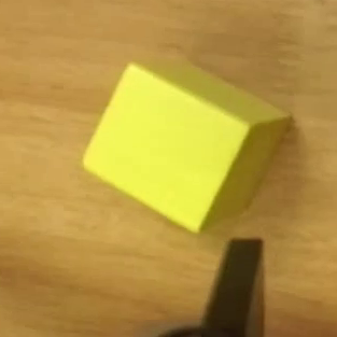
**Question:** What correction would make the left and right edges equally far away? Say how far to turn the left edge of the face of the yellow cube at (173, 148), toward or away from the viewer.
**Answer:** Turn it toward the viewer by 23 deg

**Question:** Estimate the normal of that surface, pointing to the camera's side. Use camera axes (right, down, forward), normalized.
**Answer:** (-0.40, -0.02, -0.92)

